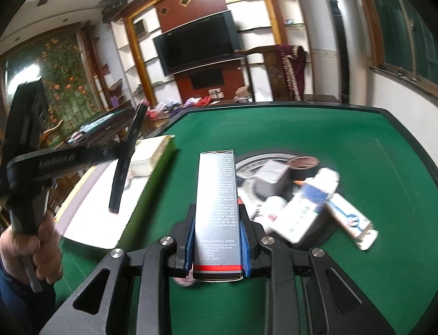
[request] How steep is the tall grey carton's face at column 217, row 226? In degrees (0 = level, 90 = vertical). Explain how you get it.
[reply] Normal (right, down, forward): [0.02, -0.59, -0.80]
Up: [-0.21, -0.78, -0.58]
Result: 21°
